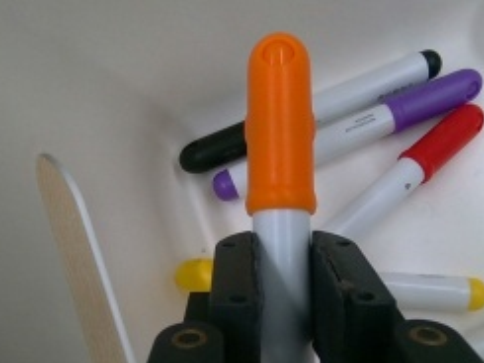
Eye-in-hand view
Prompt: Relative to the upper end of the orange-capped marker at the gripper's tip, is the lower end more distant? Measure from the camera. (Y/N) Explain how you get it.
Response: Ends: lower (280, 214); upper (284, 32)
Axis, upper to lower (right, down, forward): (-0.03, 0.97, -0.25)
Result: N

